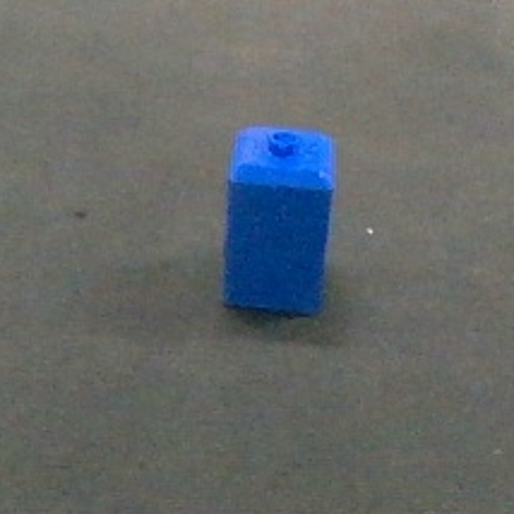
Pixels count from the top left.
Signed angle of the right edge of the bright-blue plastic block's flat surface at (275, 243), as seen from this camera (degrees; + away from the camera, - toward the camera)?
-3
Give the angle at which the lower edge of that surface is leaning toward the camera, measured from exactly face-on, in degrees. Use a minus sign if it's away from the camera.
-34
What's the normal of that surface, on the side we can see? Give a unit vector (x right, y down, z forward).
(-0.06, 0.57, -0.82)
